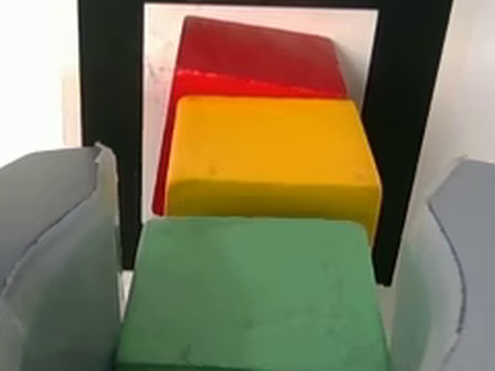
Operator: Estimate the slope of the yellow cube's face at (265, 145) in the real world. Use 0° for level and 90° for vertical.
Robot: 89 deg
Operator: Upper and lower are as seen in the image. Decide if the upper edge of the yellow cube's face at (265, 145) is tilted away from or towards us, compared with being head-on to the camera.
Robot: away from us
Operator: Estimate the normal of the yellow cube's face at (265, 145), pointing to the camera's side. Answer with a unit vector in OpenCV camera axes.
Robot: x=0.06, y=-0.86, z=-0.51
